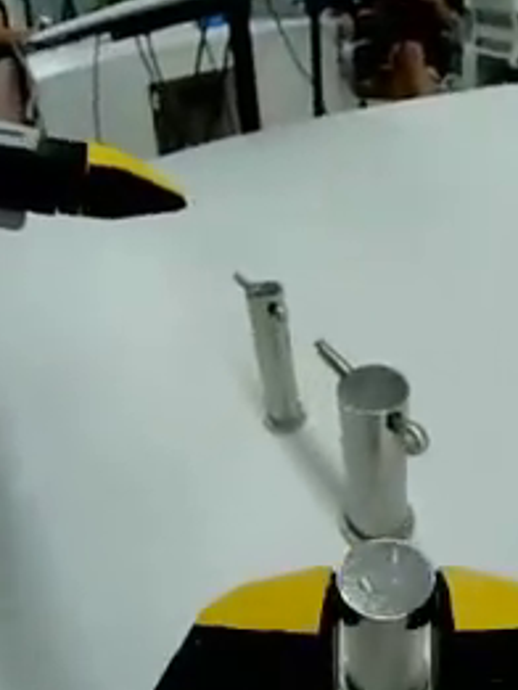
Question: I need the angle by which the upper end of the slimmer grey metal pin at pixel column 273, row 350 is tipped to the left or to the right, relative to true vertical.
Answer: 0°.

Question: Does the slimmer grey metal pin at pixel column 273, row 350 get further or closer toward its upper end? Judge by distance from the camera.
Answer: Closer.

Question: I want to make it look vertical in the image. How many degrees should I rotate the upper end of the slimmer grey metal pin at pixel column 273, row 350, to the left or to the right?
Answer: Turn it 9° right.

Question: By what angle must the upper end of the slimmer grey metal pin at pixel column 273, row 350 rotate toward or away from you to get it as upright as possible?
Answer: Turn it 1° toward me.

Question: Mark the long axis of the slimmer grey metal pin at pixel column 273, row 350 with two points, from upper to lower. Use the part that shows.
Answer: column 261, row 270 and column 287, row 431

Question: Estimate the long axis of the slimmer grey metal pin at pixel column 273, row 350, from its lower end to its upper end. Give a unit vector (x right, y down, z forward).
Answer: [-0.14, -0.81, -0.57]

